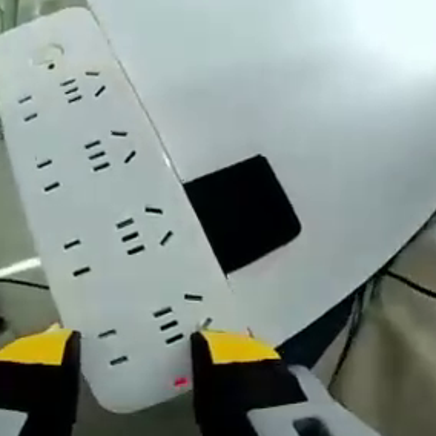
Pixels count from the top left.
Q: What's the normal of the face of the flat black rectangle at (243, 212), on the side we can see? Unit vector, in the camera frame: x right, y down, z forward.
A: [0.31, -0.28, -0.91]
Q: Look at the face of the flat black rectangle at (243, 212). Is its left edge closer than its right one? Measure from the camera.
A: Yes
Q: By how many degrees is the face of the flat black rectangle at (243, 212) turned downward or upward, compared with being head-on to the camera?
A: 19 degrees upward
